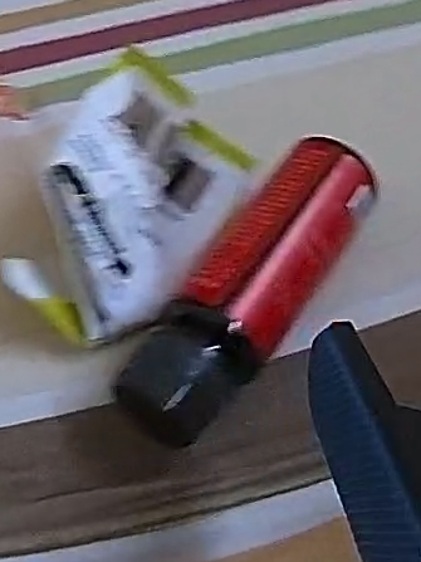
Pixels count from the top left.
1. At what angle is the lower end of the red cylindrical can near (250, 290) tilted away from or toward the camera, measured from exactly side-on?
Toward the camera by 27°
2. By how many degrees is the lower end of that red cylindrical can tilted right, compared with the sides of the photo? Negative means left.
-35
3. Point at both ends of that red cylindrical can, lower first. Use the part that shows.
(147, 430) and (348, 146)
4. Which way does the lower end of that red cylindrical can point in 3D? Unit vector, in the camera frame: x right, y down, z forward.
x=-0.54, y=0.73, z=-0.42
